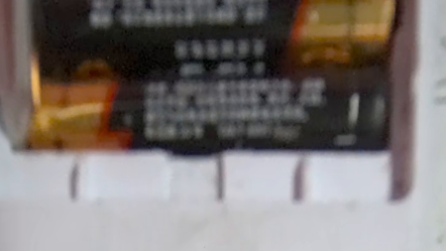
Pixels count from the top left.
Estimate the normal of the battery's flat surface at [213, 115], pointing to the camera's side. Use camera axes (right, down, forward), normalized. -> [0.02, -0.57, -0.82]
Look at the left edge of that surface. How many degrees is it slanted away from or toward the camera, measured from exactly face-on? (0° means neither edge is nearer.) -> 1 degree toward
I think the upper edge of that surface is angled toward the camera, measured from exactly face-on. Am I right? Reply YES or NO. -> NO
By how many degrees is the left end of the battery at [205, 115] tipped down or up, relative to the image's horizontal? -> 2 degrees down
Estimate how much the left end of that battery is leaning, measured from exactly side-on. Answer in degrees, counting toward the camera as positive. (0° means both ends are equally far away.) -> 1
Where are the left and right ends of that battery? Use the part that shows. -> [25, 123] and [390, 107]
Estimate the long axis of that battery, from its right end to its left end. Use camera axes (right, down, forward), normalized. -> [-1.00, 0.02, -0.03]
